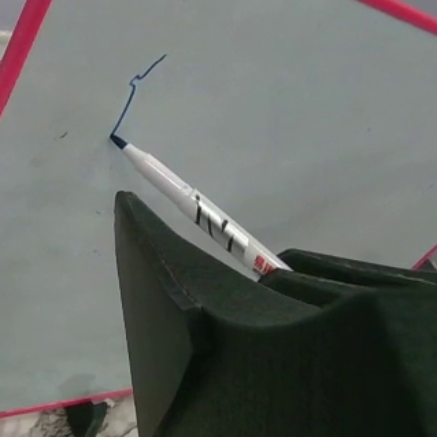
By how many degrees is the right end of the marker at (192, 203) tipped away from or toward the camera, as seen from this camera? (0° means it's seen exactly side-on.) Away by 2°
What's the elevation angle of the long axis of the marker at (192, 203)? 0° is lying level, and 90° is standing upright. 11°
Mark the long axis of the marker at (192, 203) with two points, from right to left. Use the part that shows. (281, 278) and (111, 135)
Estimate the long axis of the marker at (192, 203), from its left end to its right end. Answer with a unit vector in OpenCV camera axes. [0.75, 0.65, 0.09]
